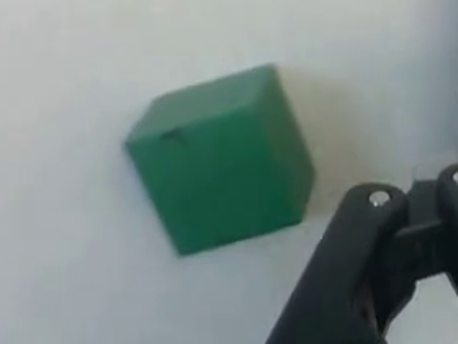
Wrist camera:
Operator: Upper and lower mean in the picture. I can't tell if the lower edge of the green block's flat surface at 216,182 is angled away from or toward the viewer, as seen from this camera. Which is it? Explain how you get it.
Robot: Normal (right, down, forward): x=-0.17, y=0.40, z=-0.90
Result: away
